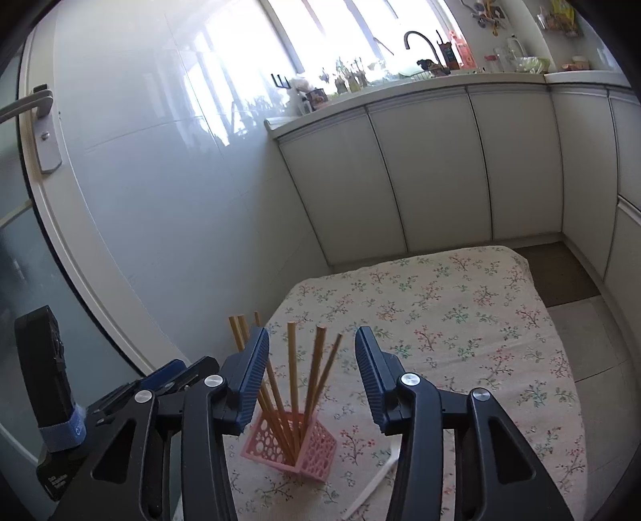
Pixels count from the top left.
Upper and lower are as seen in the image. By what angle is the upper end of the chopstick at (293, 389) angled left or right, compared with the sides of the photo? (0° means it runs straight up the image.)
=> left by 3 degrees
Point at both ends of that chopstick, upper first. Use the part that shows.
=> (291, 321) and (297, 456)
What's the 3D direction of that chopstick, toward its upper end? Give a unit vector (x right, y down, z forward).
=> (-0.02, -1.00, 0.08)
